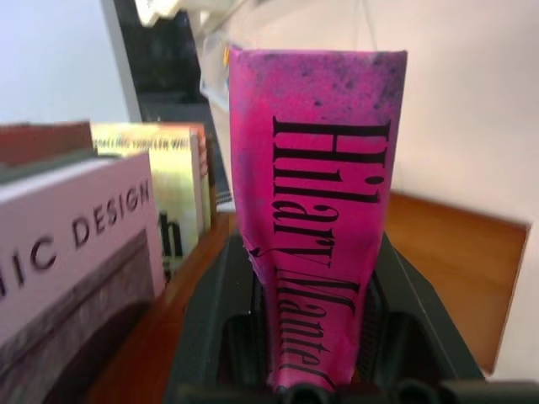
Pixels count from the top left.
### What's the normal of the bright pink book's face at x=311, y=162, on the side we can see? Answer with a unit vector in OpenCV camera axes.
[-0.12, 0.32, -0.94]

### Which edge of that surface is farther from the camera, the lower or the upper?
lower

